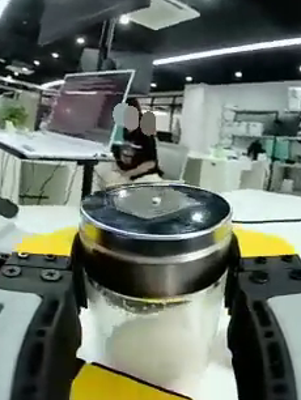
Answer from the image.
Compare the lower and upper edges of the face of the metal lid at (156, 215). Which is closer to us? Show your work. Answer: Normal (right, down, forward): x=0.02, y=-0.91, z=-0.42
Result: lower
